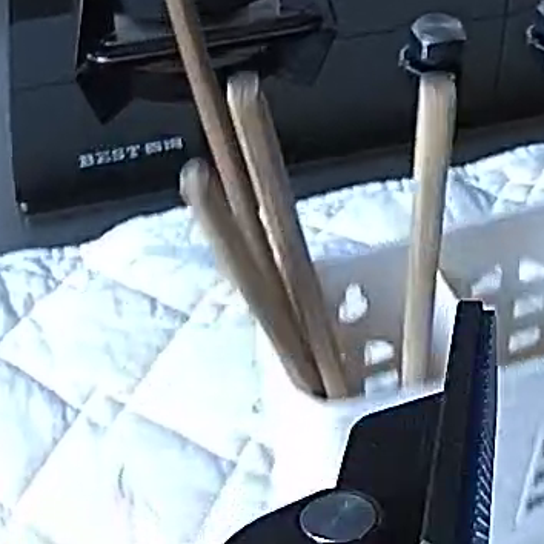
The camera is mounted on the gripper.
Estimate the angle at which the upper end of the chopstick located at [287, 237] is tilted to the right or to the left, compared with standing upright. 10° left.
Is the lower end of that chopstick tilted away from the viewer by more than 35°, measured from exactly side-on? Yes.
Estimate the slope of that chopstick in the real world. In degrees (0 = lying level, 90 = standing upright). 80°.
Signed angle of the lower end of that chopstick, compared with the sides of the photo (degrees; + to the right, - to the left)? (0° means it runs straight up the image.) 17
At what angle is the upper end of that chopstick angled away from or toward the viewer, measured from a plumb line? 1° toward.
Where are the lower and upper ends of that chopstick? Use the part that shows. [340, 400] and [239, 72]
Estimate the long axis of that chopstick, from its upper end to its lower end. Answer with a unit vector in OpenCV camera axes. (0.23, 0.68, 0.70)
